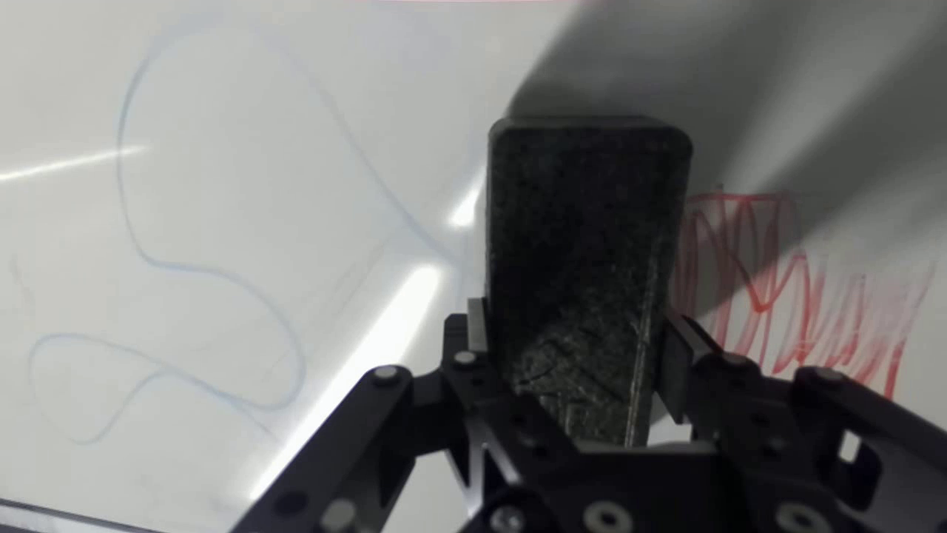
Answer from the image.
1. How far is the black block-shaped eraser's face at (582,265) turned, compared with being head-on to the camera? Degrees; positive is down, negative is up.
19
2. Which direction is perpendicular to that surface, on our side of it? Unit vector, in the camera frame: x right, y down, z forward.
x=-0.04, y=0.32, z=-0.95
